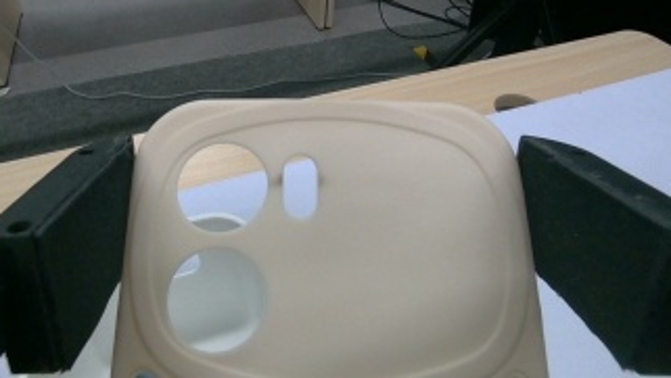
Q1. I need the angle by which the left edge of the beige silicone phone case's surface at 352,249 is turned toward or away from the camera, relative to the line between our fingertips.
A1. Away by 1 deg.

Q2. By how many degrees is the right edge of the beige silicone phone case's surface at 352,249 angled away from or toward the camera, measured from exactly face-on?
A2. Away by 7 deg.

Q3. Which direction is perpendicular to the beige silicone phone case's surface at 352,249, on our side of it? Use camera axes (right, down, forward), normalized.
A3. (0.08, -0.02, -1.00)

